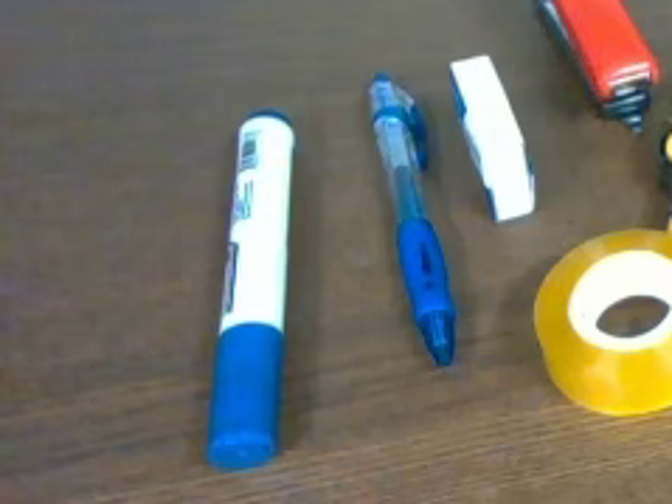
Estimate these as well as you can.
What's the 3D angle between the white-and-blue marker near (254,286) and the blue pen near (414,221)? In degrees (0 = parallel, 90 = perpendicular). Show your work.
Ends: upper (266,110); lower (242,467)
Axis, lower to upper (right, down, forward): (-0.01, -0.72, 0.69)
Other ends: upper (386,73); lower (442,366)
Other axis, lower to upper: (-0.06, -0.67, 0.74)
Result: 5 degrees
